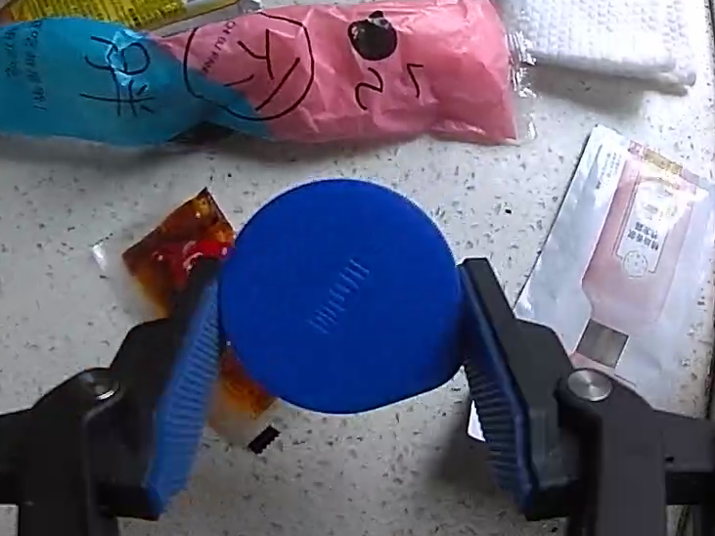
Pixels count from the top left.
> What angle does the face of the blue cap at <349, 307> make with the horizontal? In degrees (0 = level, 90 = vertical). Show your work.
Normal (right, down, forward): x=0.01, y=-0.06, z=-1.00
Up: x=0.03, y=-0.22, z=-0.98
Result: 9 degrees.
